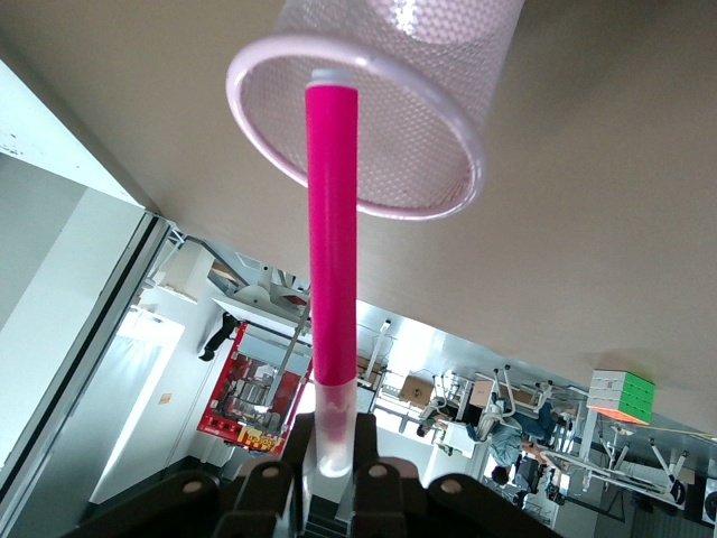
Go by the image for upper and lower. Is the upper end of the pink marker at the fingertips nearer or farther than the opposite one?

Nearer

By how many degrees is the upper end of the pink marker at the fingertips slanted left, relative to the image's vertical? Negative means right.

2

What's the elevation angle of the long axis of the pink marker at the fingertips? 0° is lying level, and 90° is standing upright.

47 degrees

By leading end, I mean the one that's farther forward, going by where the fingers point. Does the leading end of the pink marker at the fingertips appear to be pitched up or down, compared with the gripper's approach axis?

Down

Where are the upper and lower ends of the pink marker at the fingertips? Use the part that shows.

column 328, row 69 and column 339, row 475

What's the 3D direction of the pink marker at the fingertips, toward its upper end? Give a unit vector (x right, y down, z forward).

[-0.01, -0.93, -0.37]

